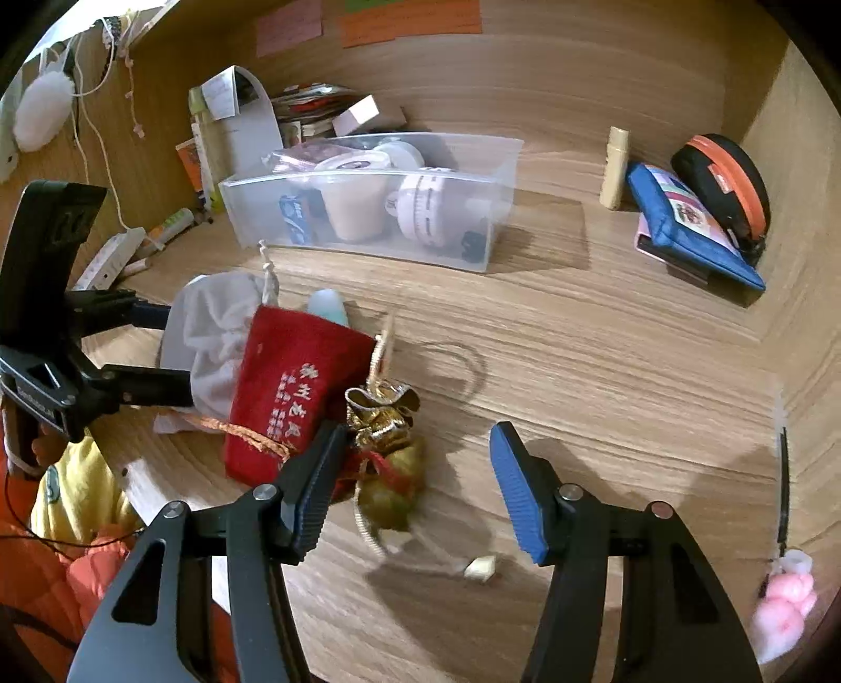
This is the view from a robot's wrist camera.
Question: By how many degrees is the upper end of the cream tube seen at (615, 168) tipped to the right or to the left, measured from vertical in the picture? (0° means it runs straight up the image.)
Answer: 7 degrees to the right

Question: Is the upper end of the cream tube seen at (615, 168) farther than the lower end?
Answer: no

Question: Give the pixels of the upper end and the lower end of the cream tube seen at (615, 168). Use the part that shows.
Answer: (619, 128) and (609, 209)

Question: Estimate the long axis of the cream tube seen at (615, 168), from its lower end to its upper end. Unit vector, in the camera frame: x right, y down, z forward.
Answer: x=-0.11, y=-0.69, z=-0.72

